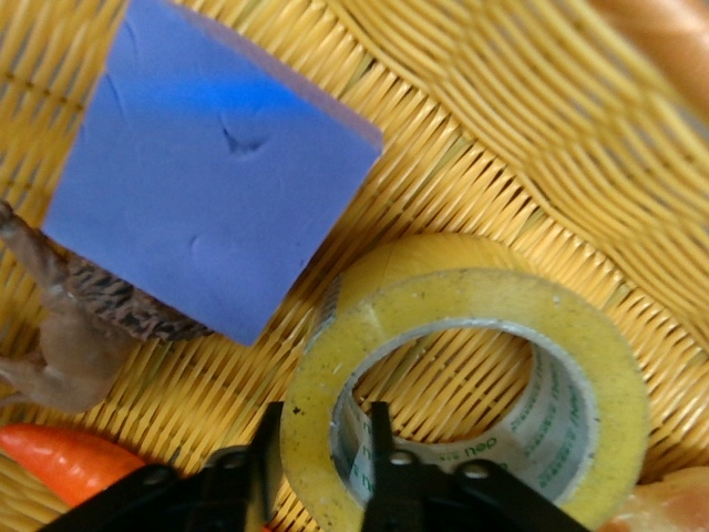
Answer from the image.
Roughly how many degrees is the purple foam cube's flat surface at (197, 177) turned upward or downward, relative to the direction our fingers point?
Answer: 10 degrees downward
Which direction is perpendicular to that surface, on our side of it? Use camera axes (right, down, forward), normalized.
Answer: [-0.02, 0.28, -0.96]
